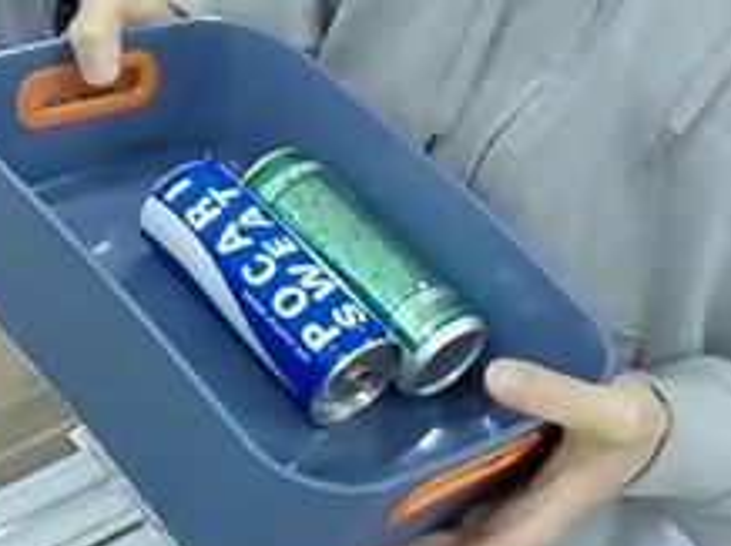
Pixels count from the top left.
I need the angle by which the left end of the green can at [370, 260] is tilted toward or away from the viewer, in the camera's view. 21° away from the viewer.
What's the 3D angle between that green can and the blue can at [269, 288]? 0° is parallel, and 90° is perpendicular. 3°.
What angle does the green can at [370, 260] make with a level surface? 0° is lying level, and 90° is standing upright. 4°.
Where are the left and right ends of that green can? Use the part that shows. [262, 157] and [473, 367]
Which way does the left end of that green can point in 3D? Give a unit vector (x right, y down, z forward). x=-0.65, y=-0.67, z=0.35
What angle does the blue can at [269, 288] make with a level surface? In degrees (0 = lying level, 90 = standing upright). 2°.
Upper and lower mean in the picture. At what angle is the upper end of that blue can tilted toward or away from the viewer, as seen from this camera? 27° away from the viewer.
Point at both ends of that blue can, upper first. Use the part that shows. [160, 181] and [374, 400]
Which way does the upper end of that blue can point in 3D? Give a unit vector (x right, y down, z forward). x=-0.64, y=-0.66, z=0.40
